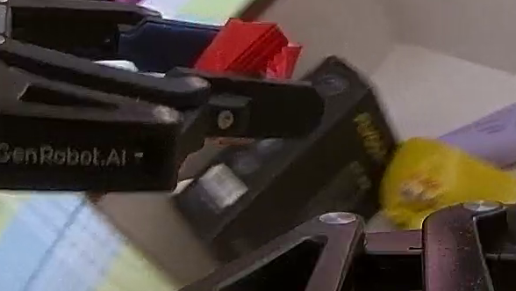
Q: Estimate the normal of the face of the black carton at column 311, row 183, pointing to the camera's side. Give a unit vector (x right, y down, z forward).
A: (0.49, 0.41, -0.77)
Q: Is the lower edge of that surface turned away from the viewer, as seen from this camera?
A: yep
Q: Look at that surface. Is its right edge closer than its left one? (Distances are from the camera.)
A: nope
